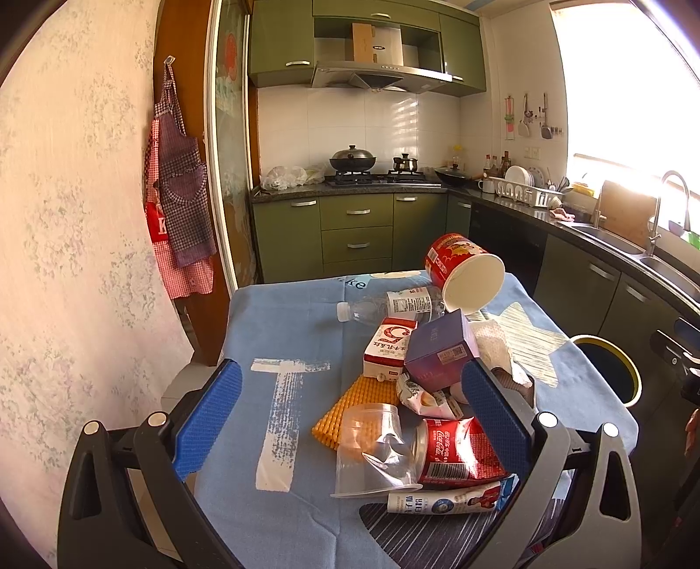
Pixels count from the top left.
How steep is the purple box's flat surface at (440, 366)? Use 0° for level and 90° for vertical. 80 degrees.
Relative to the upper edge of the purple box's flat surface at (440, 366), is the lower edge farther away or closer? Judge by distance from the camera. Farther away.
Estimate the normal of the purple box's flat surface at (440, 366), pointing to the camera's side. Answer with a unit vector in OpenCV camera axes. [-0.32, 0.29, -0.90]
